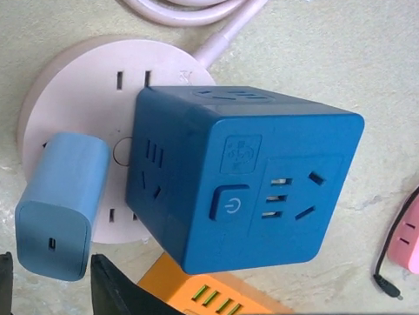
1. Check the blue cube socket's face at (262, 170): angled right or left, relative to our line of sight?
right
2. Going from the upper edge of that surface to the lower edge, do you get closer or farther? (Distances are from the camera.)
farther
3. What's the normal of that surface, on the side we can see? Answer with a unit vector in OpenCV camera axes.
x=0.50, y=0.32, z=-0.81
